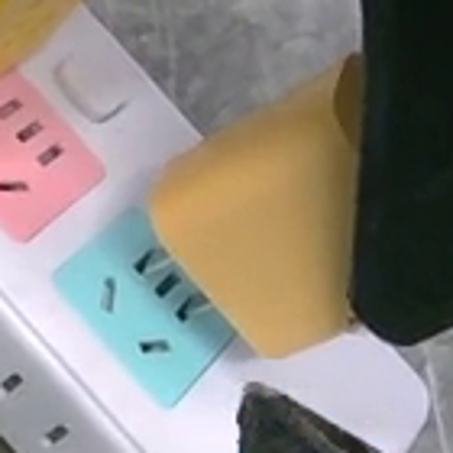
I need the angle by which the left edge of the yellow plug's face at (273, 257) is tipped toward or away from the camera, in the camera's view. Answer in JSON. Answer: {"direction": "away", "degrees": 23}
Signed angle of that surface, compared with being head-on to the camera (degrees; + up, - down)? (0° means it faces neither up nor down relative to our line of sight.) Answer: -31
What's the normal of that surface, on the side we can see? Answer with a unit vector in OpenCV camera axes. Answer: [-0.37, 0.47, -0.80]
